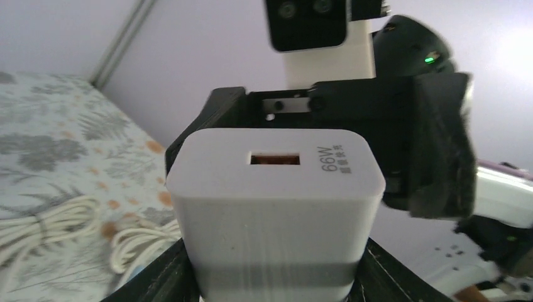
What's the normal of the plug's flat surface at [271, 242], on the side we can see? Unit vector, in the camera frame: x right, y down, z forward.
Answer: x=-0.04, y=0.55, z=-0.83
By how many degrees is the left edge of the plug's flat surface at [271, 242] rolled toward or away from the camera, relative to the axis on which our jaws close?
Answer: 1° away.
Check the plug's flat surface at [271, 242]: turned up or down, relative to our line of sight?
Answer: Down.
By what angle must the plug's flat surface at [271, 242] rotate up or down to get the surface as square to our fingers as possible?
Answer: Turn it 9° up.
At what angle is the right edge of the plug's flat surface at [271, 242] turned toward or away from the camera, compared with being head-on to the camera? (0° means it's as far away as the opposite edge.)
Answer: 2° toward.
